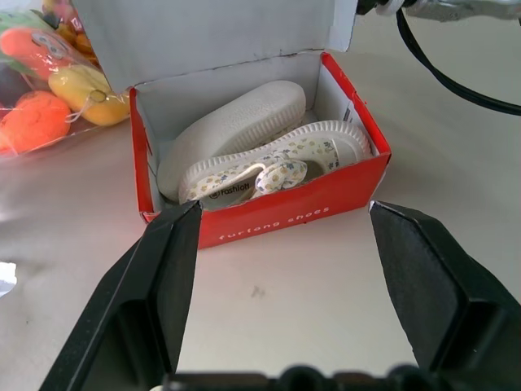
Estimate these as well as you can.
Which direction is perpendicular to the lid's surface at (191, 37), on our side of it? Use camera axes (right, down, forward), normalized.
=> (0.27, 0.72, -0.64)
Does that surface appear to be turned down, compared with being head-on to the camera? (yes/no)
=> yes
